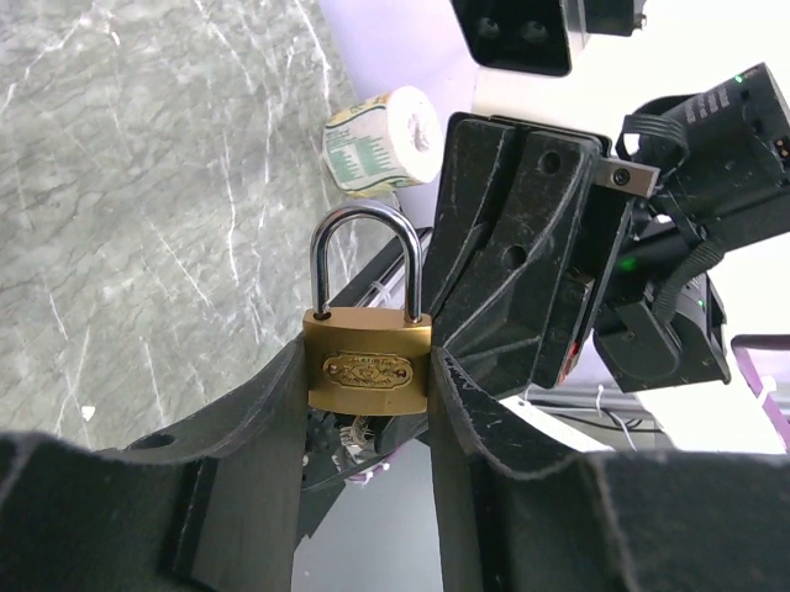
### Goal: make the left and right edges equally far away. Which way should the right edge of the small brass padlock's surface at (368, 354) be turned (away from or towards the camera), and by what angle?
Turn it 5 degrees away from the camera

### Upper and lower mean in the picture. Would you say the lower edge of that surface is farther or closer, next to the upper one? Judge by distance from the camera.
Farther

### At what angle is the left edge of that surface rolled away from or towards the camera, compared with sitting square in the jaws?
1 degree away from the camera

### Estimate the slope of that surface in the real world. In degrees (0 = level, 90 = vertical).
60 degrees

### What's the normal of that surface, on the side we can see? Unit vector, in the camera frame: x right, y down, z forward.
[-0.03, 0.31, -0.95]

